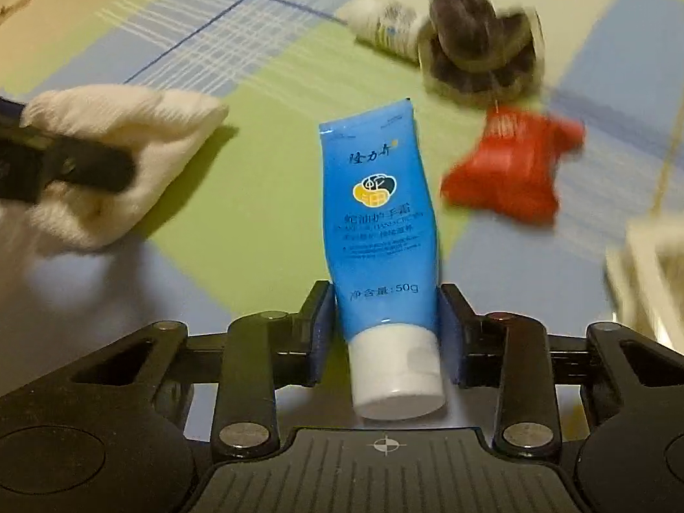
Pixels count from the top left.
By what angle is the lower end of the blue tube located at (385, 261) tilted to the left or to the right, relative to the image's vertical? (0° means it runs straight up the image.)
to the right by 5°
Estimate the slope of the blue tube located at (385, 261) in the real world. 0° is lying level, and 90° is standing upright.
4°
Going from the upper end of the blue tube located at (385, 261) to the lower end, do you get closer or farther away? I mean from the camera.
closer
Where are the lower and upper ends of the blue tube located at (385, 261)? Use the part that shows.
(400, 421) and (371, 100)
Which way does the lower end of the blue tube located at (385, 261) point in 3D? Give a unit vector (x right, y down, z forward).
[0.02, 0.83, -0.56]
